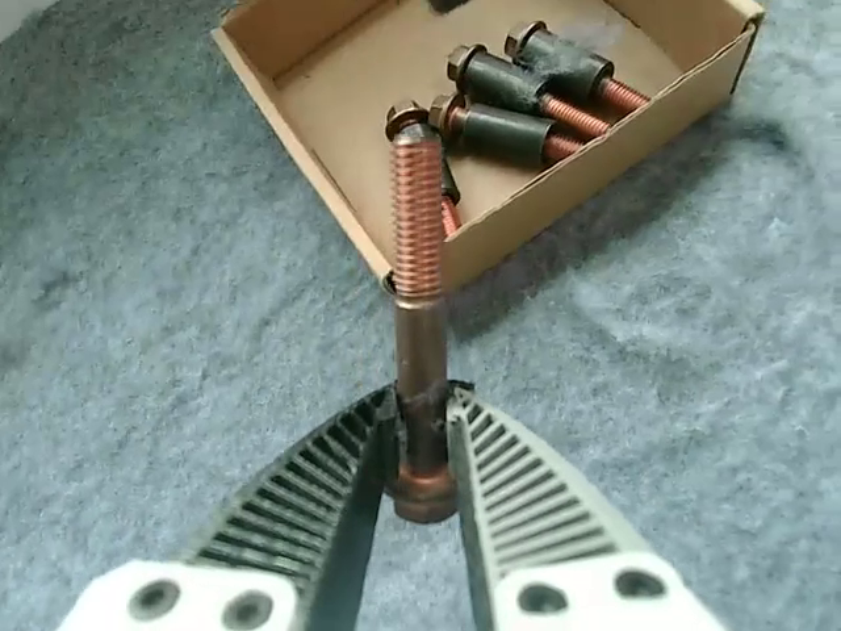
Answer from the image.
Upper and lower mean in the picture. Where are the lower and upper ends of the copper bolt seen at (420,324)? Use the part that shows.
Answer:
(426,522) and (413,128)
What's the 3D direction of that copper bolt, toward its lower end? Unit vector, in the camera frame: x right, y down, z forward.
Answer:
(0.03, 0.95, 0.30)
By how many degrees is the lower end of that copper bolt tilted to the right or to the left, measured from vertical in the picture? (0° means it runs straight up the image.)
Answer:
right by 2 deg
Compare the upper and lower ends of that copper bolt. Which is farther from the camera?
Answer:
lower
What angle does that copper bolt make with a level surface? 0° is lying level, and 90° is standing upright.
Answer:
37 deg
